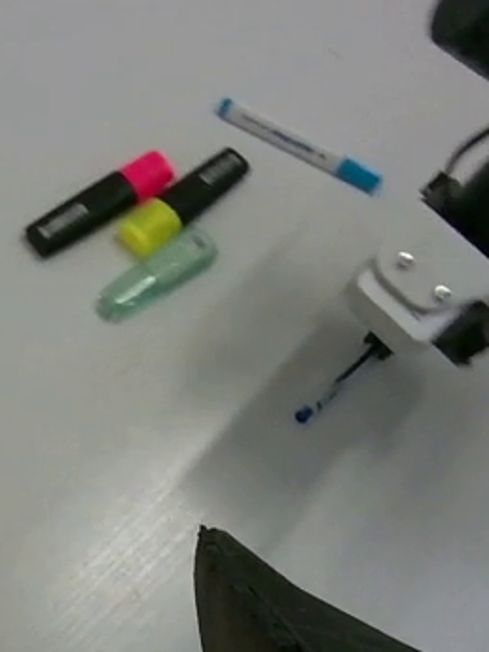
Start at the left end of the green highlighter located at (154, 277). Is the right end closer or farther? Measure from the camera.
Farther
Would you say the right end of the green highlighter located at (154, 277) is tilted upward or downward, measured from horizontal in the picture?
Upward
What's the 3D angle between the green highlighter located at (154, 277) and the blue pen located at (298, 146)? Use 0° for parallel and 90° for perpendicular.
67 deg
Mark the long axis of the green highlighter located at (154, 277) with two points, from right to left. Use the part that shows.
(211, 239) and (99, 315)
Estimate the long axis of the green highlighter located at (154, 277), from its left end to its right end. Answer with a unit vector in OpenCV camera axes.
[0.73, -0.52, 0.45]
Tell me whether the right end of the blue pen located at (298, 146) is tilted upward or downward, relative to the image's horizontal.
Downward
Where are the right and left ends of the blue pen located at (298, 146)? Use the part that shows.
(378, 187) and (218, 106)
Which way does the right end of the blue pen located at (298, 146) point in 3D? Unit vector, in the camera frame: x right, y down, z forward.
[0.88, 0.48, 0.01]
